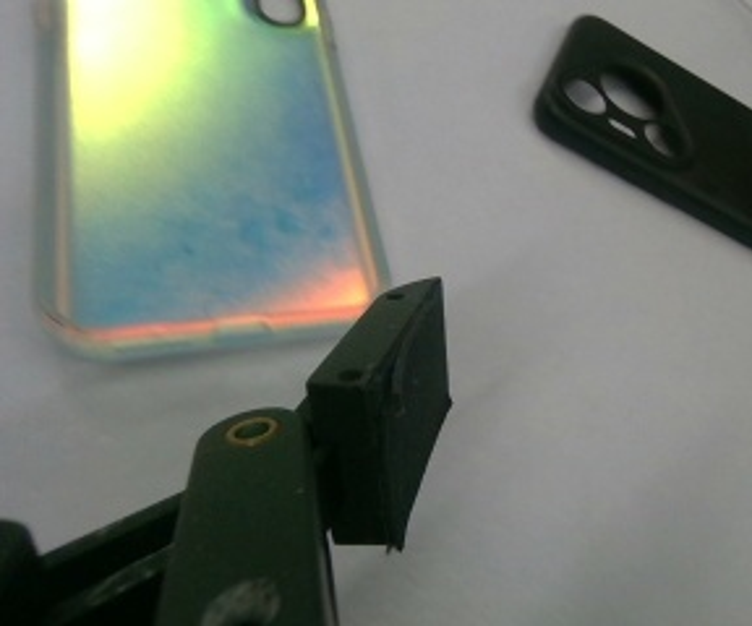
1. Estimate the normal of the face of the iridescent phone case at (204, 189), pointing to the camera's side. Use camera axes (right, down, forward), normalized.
(0.12, -0.44, -0.89)
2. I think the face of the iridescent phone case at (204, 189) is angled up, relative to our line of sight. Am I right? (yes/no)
yes
